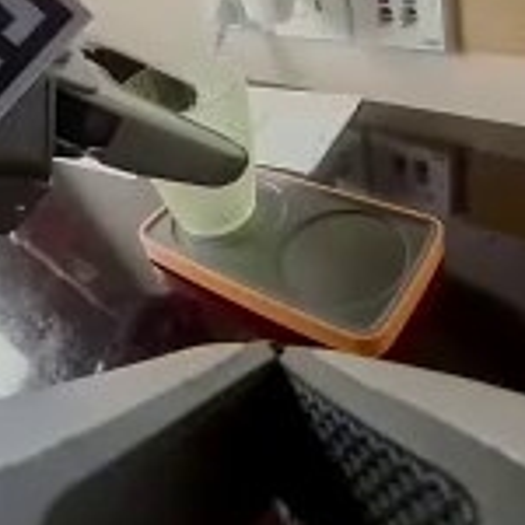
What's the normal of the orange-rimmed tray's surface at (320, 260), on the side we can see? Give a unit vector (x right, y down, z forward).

(-0.21, -0.68, -0.71)

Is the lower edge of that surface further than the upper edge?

No

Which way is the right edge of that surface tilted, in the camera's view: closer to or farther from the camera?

Closer to the camera

